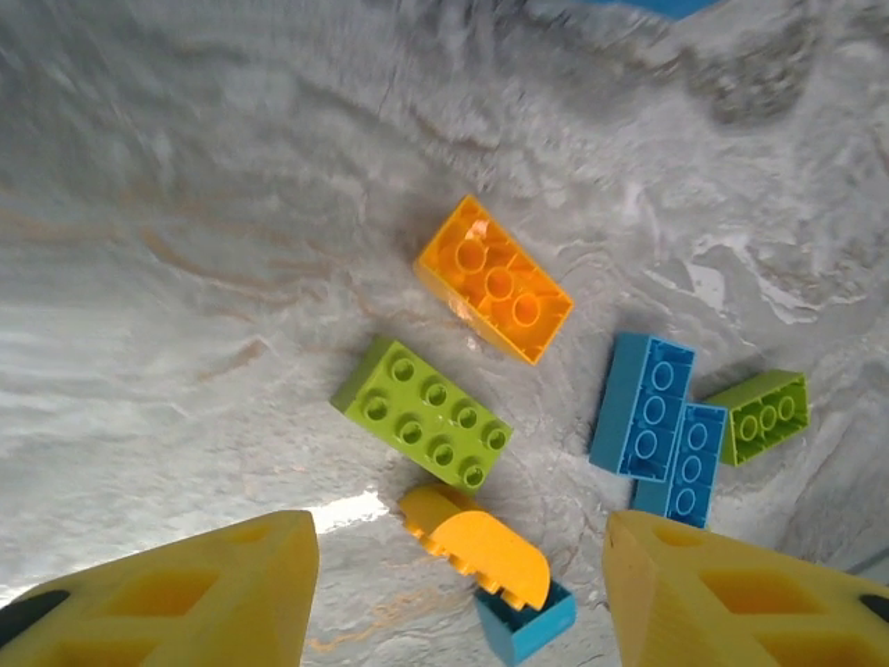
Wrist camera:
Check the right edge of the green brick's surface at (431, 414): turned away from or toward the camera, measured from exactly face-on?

Away.

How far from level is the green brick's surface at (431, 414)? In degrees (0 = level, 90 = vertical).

1°.

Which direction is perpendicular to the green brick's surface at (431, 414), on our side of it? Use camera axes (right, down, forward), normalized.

[0.44, 0.07, -0.89]

